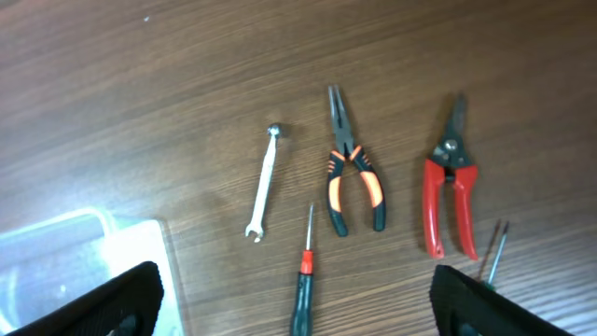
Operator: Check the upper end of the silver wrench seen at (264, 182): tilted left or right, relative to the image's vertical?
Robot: Right.
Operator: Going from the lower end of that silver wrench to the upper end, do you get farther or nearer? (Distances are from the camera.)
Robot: Nearer.
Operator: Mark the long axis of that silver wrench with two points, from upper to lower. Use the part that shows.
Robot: (277, 124) and (252, 241)
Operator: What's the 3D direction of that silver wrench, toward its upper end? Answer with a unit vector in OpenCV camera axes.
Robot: x=0.21, y=-0.97, z=-0.09
